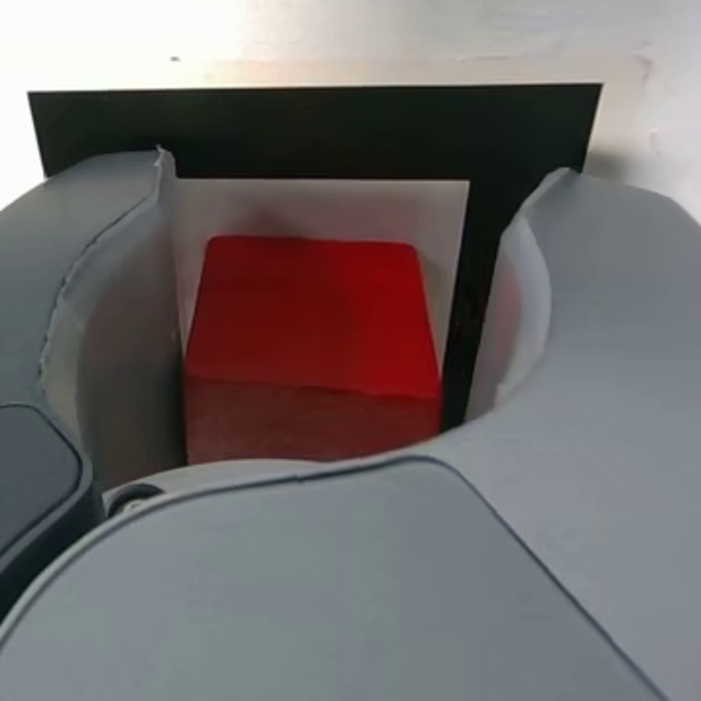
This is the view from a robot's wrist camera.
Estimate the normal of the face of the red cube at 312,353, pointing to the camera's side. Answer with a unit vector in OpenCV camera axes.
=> x=0.06, y=-0.76, z=-0.65
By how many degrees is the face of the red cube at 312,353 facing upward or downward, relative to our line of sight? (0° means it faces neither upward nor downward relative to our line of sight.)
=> 49° up
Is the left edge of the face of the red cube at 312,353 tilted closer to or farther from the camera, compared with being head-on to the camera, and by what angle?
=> 3° closer
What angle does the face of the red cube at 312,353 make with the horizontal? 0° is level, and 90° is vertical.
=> 88°
